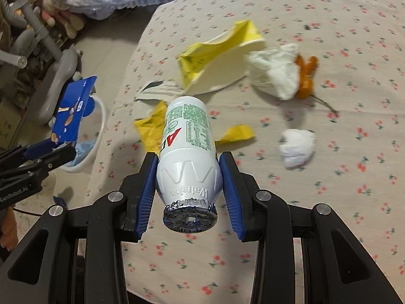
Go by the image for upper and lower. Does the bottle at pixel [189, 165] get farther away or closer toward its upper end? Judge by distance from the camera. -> Farther away.
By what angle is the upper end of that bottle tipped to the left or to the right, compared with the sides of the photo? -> 1° to the left.
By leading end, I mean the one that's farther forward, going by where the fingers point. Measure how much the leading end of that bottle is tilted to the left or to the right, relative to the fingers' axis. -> 1° to the left.
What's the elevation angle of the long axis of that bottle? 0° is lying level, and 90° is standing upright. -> 19°.
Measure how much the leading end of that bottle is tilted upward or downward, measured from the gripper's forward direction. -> 23° upward.
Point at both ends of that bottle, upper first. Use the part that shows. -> [187, 96] and [190, 233]
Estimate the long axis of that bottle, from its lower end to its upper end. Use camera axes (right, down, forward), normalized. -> (-0.06, -0.78, 0.63)
